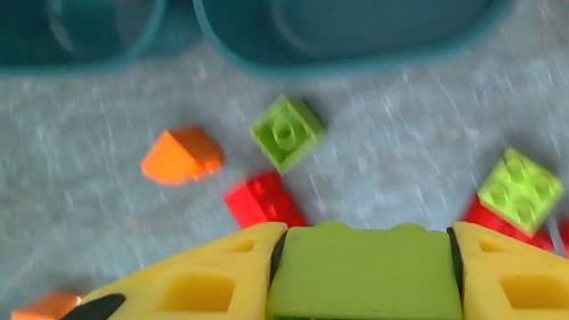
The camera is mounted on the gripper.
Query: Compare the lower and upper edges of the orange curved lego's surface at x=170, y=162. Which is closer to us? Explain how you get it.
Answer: Normal (right, down, forward): x=-0.43, y=0.18, z=-0.88
Result: Upper.
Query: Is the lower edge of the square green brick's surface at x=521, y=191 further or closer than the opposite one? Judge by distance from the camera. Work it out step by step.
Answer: Normal (right, down, forward): x=-0.47, y=0.15, z=-0.87
Result: Further.
